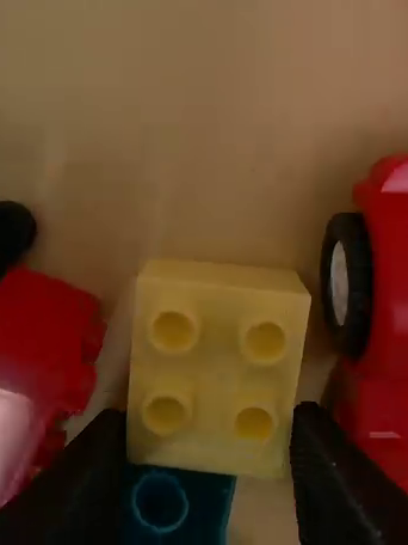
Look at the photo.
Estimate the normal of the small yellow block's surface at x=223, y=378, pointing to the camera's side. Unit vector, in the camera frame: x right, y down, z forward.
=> (-0.04, 0.10, -0.99)
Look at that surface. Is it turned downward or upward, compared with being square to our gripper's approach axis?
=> upward
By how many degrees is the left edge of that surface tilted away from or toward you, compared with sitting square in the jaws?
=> 2 deg away from me
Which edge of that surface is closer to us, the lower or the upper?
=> the upper edge
